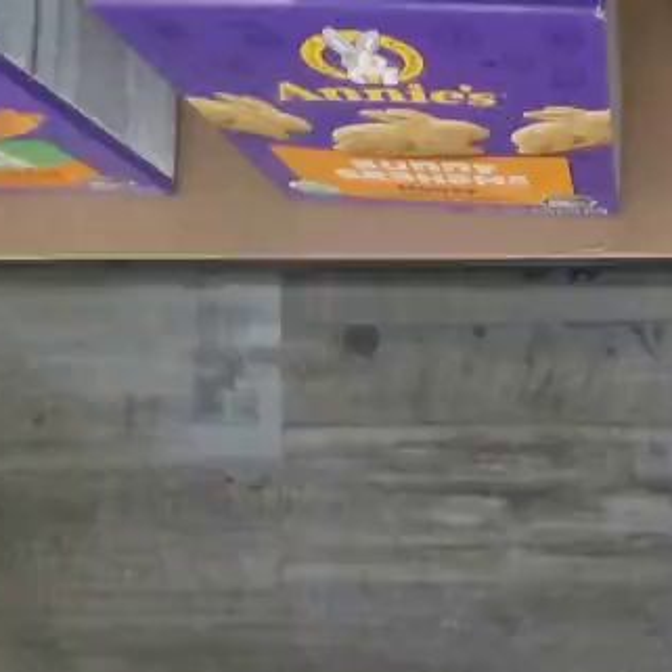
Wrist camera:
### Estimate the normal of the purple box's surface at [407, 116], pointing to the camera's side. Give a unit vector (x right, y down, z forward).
(-0.06, 0.99, -0.16)

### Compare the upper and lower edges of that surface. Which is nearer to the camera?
The upper edge

